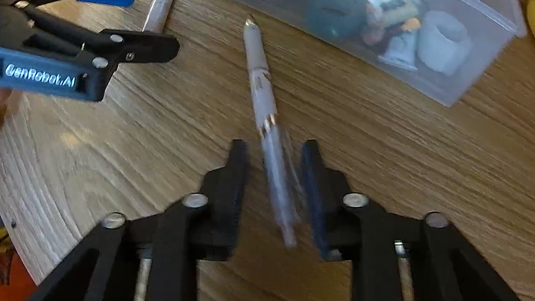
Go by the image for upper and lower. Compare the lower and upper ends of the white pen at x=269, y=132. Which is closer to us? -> the lower end
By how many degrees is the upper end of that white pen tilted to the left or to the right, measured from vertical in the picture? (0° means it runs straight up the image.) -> 11 degrees to the left
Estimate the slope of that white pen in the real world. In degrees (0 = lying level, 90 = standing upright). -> 1 degree
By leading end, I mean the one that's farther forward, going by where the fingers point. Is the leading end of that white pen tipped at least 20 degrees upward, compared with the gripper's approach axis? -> yes
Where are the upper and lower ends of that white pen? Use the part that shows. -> x=247, y=16 and x=292, y=247
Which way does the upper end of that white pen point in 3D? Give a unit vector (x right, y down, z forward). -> x=-0.17, y=-0.92, z=0.37
